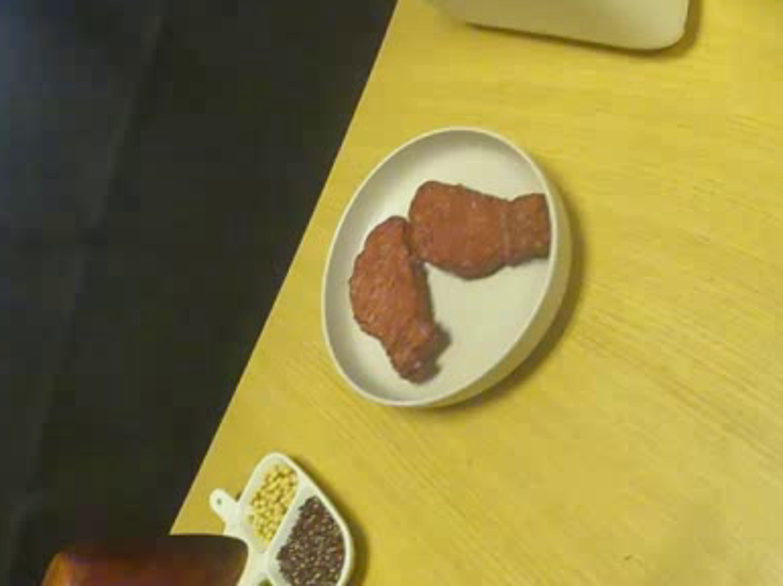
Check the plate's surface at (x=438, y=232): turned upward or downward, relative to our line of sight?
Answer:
up
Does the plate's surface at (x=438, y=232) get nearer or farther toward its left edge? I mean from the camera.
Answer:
farther
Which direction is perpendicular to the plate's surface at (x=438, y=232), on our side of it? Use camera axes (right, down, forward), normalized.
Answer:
(-0.72, -0.29, -0.63)
